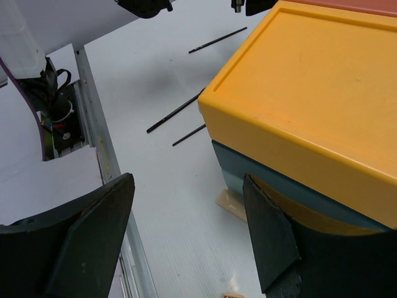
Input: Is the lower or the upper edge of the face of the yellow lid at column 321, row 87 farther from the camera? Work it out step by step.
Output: Normal (right, down, forward): [-0.22, -0.49, -0.84]
Result: upper
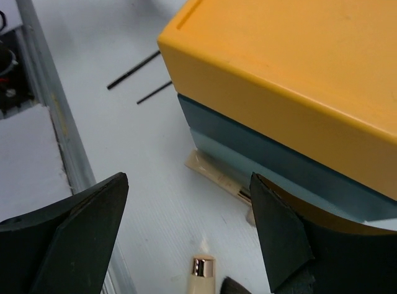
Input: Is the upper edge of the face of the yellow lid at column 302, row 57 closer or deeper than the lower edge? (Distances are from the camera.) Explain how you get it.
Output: Normal (right, down, forward): [-0.13, -0.38, -0.92]
Result: deeper
